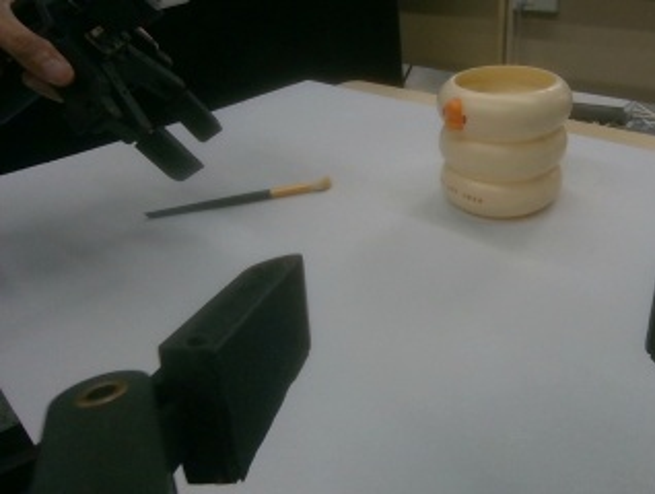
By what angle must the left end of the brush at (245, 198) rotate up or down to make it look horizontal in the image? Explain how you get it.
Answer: Ends: left (146, 216); right (331, 183)
Result: Turn it 10 degrees up
